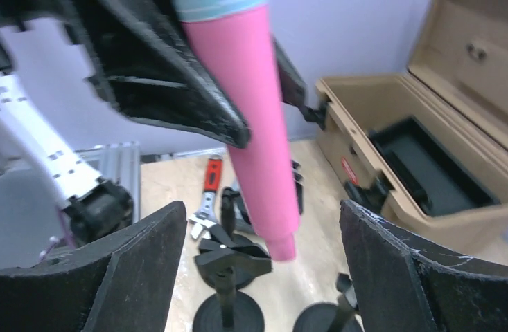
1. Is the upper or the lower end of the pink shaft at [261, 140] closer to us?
Upper.
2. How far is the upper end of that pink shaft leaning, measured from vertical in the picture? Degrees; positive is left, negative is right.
10
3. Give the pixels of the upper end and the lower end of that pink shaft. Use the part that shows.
[239, 10] and [282, 261]
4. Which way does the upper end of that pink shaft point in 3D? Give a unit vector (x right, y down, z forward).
x=-0.16, y=-0.80, z=-0.57
